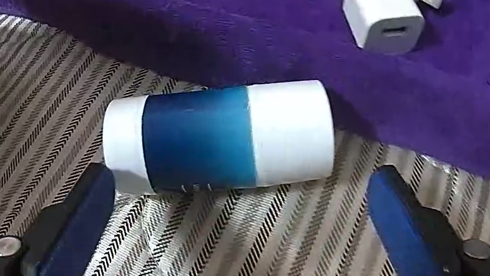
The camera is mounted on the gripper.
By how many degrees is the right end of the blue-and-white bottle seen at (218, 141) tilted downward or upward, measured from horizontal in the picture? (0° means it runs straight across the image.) 6 degrees upward
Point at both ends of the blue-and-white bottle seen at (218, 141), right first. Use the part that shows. (334, 127) and (102, 150)
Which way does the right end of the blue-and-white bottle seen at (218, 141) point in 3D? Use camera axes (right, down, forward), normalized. (0.99, -0.11, 0.01)
